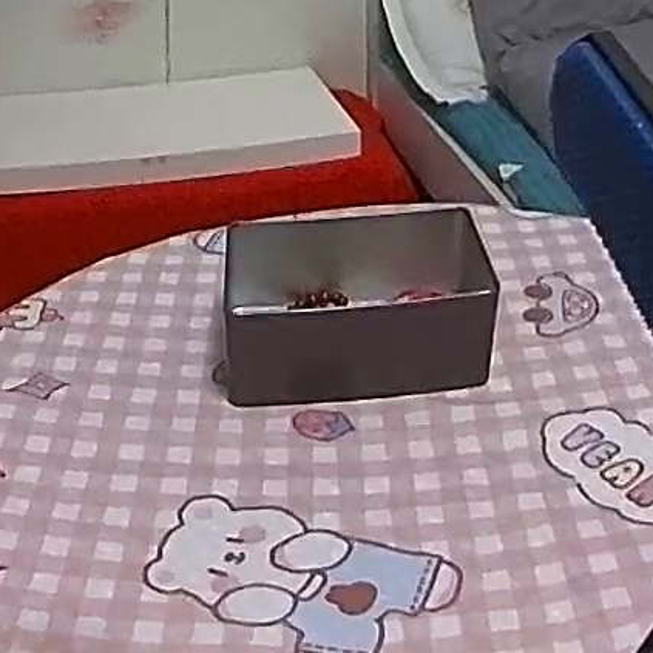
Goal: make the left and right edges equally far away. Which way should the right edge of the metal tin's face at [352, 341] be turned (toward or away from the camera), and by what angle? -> Turn it 8° toward the camera
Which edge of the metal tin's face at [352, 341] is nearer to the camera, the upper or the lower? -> Upper
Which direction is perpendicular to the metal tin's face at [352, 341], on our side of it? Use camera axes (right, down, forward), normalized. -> x=0.09, y=0.58, z=-0.81
